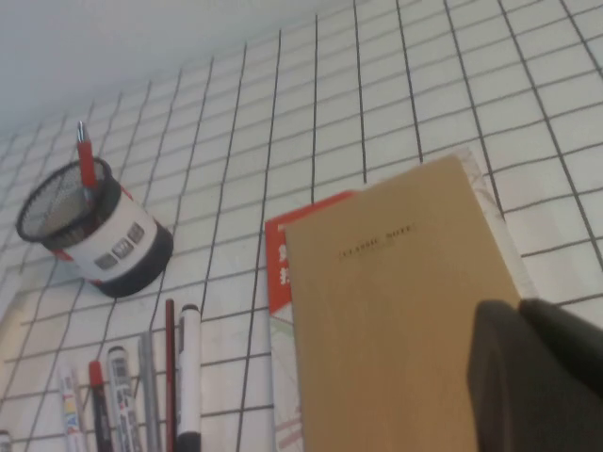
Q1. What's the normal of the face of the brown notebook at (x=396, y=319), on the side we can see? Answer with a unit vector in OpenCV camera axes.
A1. x=-0.44, y=-0.59, z=-0.68

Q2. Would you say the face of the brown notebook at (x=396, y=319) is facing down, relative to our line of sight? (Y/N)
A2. N

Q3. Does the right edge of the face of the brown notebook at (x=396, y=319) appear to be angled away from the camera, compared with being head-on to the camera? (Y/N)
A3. N

